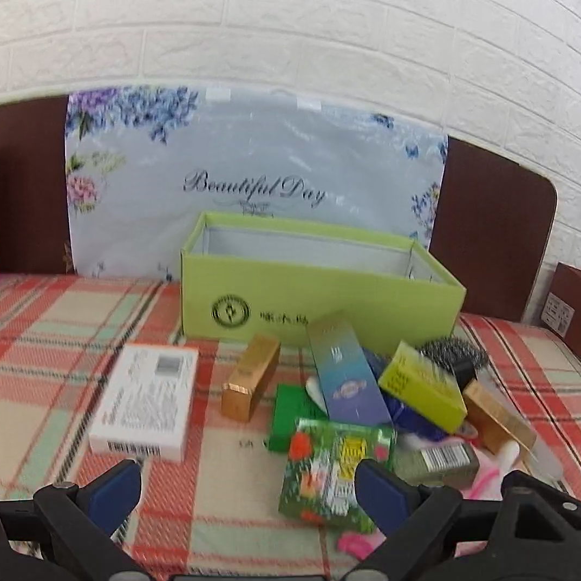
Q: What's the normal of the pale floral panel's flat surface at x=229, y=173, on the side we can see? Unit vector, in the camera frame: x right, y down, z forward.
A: x=0.09, y=0.39, z=-0.92
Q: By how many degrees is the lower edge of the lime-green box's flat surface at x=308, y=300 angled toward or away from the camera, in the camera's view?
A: 27° away from the camera
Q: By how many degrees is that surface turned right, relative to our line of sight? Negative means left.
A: 7
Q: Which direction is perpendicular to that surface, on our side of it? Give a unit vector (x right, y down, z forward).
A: x=0.07, y=0.44, z=-0.90
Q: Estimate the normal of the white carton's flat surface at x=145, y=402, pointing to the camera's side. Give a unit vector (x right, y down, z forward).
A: x=0.15, y=-0.89, z=-0.44
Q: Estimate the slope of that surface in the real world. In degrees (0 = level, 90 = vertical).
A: 2°
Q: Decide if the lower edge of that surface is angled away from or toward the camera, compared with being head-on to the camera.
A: toward the camera
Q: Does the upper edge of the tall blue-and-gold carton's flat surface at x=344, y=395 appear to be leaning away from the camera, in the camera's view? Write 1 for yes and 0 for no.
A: 1
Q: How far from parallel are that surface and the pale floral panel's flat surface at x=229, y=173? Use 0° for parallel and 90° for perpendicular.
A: 86°
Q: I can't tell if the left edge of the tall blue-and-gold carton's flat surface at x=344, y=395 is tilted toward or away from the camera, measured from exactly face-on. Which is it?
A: away from the camera
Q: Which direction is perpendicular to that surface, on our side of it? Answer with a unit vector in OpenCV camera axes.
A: x=-0.42, y=-0.79, z=-0.44
